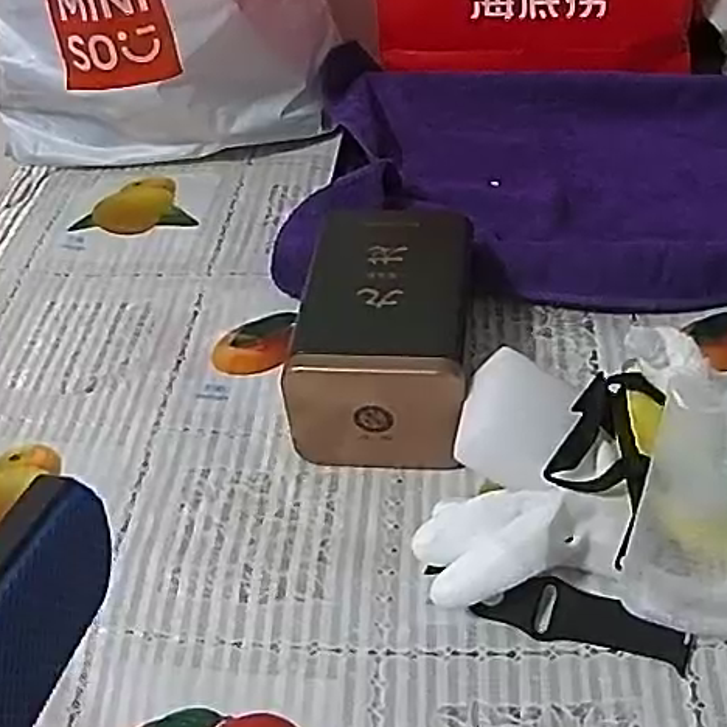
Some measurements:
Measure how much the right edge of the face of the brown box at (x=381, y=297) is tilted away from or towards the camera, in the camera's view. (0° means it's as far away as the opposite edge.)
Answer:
7° towards the camera
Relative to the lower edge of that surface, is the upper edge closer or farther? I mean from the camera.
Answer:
farther
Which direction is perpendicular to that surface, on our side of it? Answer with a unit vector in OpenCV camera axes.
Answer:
x=-0.10, y=-0.72, z=-0.69
